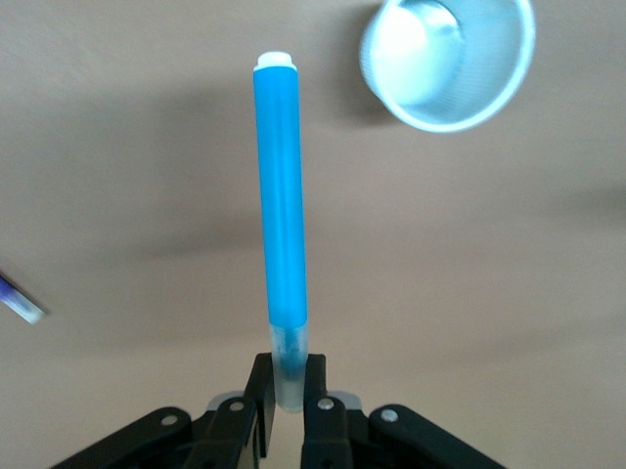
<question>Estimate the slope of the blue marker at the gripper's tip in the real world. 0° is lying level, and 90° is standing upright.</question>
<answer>8°</answer>
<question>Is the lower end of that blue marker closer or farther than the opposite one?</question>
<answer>farther</answer>
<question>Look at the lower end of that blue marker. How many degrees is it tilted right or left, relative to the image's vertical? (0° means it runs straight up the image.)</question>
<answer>3° right</answer>
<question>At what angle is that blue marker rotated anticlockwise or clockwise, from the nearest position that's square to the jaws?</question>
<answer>0°</answer>
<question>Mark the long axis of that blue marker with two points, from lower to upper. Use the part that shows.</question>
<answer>291,411 and 275,52</answer>
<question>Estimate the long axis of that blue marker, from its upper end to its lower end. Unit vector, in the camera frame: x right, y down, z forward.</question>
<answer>x=0.02, y=0.95, z=0.30</answer>
